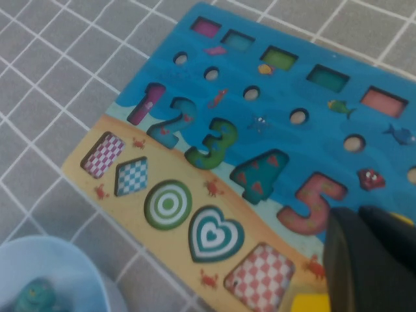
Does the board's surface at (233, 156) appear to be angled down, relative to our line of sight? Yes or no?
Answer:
No.
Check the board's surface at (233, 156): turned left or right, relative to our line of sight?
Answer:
Left.
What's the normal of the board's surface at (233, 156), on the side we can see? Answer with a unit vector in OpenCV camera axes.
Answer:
(-0.32, -0.40, -0.86)
